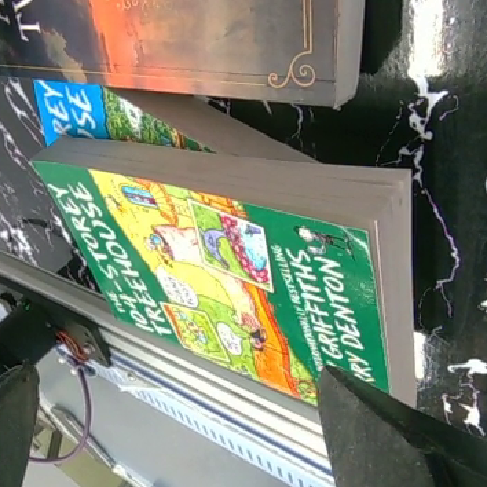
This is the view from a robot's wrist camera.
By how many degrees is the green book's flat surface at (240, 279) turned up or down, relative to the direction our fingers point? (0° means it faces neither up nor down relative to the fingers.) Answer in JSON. {"direction": "down", "degrees": 8}
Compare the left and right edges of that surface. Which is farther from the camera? The left edge.
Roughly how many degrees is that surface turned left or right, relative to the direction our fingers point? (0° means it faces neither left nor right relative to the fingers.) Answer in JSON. {"direction": "left", "degrees": 40}
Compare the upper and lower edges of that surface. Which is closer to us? The upper edge.
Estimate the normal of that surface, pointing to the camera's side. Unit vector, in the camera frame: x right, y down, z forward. (-0.58, 0.61, -0.55)
